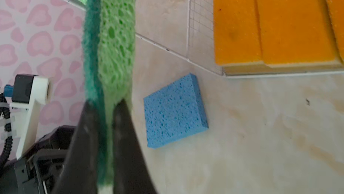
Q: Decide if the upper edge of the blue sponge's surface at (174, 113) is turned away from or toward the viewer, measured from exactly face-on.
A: Away from the viewer
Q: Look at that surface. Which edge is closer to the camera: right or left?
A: The right edge
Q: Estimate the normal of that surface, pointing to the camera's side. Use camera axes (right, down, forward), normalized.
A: [-0.69, -0.18, -0.70]
